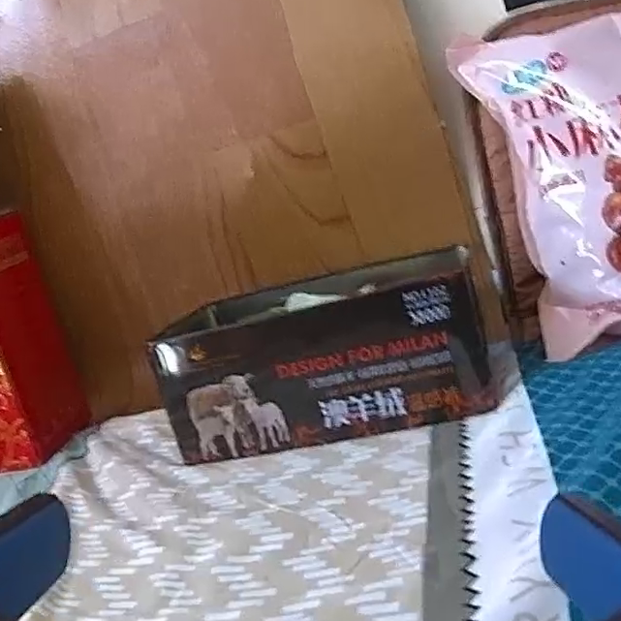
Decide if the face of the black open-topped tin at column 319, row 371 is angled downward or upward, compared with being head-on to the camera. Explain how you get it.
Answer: Normal (right, down, forward): x=-0.21, y=0.21, z=-0.95
Result: Downward
